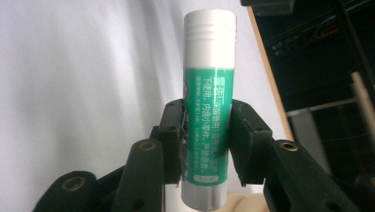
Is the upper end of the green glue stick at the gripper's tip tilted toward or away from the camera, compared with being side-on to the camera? toward
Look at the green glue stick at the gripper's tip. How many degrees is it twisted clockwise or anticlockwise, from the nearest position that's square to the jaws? clockwise by 1 degree
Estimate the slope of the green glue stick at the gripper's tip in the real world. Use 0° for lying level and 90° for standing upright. 19 degrees
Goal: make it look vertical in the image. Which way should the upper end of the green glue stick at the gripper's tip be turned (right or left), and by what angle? turn it left by 2 degrees
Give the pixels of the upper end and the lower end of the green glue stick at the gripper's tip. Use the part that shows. (211, 9) and (204, 210)
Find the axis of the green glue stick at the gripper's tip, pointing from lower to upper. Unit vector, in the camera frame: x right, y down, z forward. (0.02, -0.99, -0.10)
